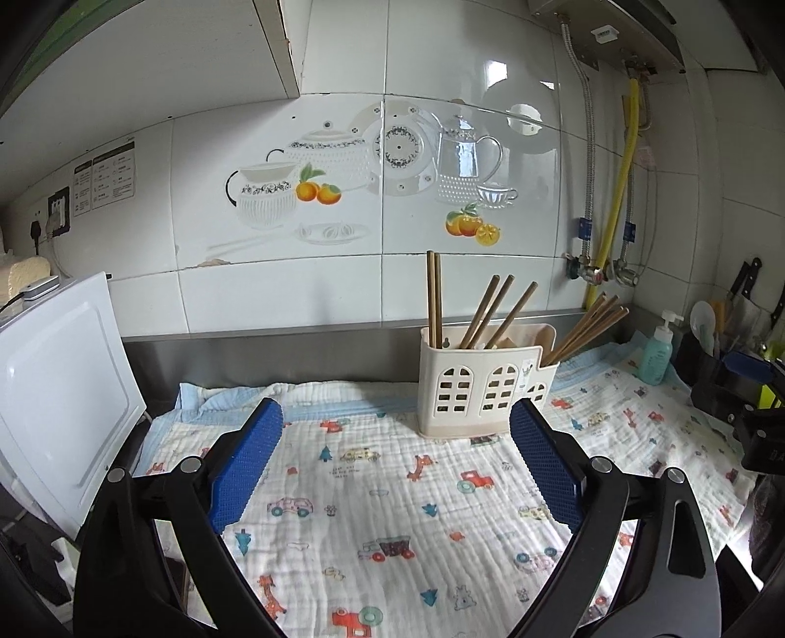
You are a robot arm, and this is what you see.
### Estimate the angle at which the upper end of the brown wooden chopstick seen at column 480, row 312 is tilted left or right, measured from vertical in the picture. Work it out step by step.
Ends: upper column 497, row 274; lower column 461, row 349
Result: 26° right.

